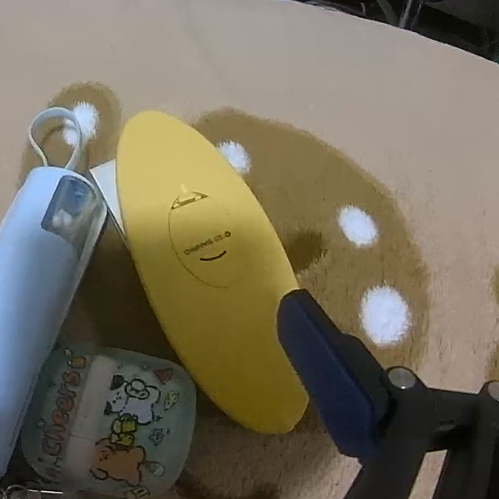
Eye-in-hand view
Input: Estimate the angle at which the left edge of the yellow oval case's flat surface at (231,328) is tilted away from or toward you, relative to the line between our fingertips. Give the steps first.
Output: Normal (right, down, forward): (0.20, -0.32, -0.92)
Line between the fingertips: (0.94, -0.03, 0.33)
Result: 6° away
